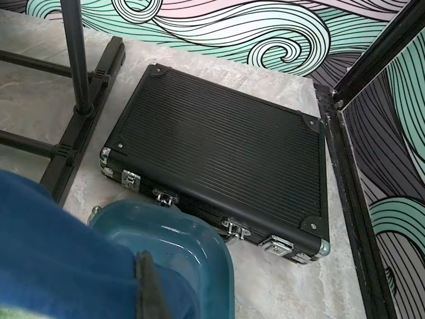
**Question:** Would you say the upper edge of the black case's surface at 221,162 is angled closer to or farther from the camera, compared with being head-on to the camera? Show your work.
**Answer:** Normal (right, down, forward): [0.30, -0.49, -0.82]
Result: farther

